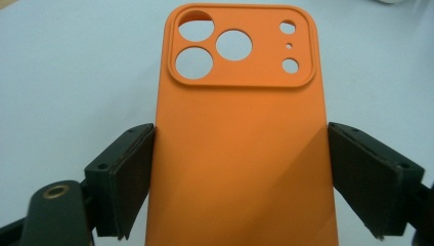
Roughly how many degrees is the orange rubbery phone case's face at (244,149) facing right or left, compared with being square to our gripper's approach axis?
0 deg
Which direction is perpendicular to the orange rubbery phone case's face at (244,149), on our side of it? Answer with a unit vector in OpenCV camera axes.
(0.00, -0.25, -0.97)
